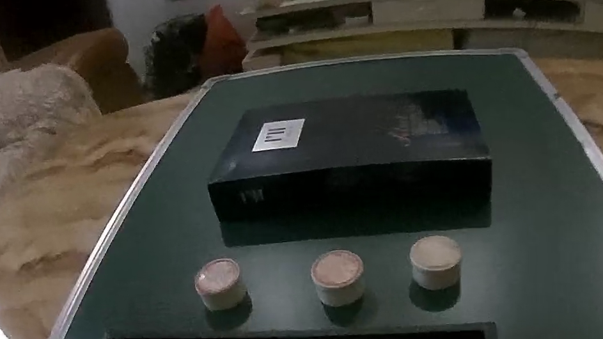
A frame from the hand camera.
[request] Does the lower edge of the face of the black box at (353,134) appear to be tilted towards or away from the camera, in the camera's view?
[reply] towards the camera
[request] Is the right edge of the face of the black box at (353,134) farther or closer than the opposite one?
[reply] closer
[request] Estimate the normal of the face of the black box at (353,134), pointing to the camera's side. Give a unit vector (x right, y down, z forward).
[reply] [-0.20, -0.83, -0.52]
